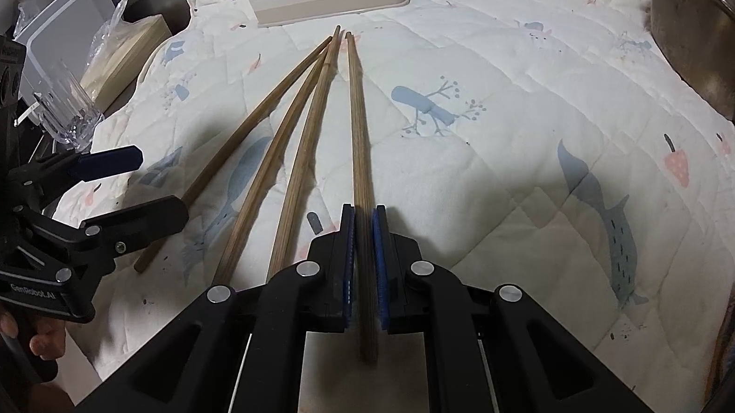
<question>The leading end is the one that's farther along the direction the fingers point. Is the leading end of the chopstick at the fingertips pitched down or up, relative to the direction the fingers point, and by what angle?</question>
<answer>up by 33 degrees</answer>
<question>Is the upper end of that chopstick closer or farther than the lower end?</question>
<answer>farther</answer>
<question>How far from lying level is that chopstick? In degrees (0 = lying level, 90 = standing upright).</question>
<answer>0 degrees</answer>
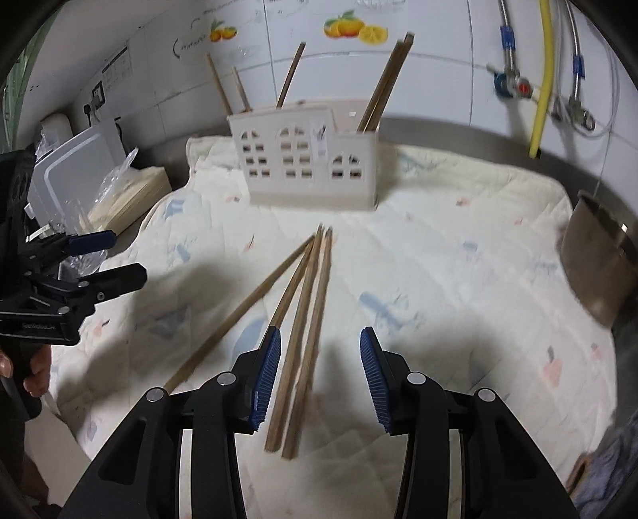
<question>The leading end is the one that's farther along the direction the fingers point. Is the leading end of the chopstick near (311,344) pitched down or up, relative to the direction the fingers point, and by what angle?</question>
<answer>up by 31 degrees</answer>
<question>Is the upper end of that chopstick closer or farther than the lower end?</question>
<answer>farther</answer>
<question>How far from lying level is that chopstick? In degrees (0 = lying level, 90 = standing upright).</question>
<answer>0 degrees</answer>
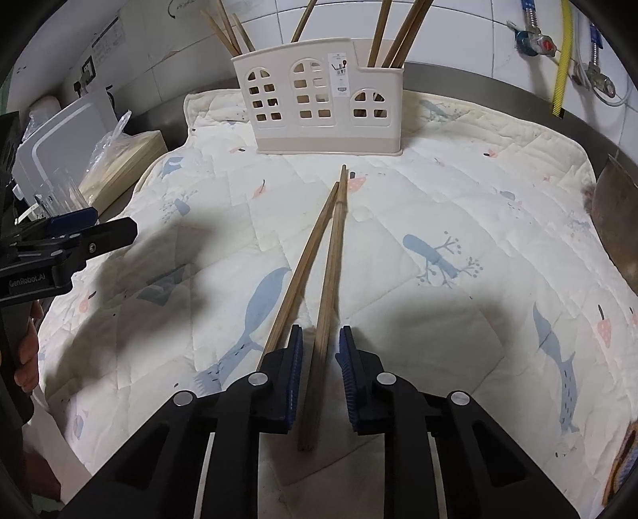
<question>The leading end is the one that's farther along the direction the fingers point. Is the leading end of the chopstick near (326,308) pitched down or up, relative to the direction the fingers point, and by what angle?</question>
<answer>up by 37 degrees</answer>
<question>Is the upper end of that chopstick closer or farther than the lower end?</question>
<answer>farther</answer>
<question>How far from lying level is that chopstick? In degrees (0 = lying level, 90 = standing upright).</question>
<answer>0 degrees</answer>
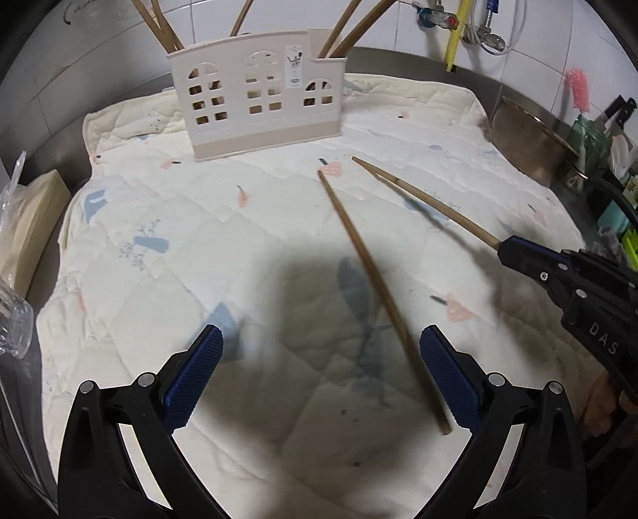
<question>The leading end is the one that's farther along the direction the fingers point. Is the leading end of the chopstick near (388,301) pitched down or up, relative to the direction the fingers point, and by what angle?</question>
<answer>up by 39 degrees</answer>
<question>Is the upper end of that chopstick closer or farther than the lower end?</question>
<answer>farther</answer>
